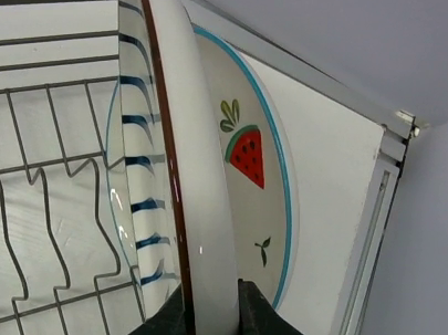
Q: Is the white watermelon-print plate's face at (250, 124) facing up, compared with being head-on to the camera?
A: yes
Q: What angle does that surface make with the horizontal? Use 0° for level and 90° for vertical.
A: 49 degrees
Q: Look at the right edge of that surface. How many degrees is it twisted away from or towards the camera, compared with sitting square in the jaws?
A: towards by 27 degrees
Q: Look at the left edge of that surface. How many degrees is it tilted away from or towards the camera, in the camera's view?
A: away by 24 degrees
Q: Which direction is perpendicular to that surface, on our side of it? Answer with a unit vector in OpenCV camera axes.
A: (-0.45, -0.09, -0.89)
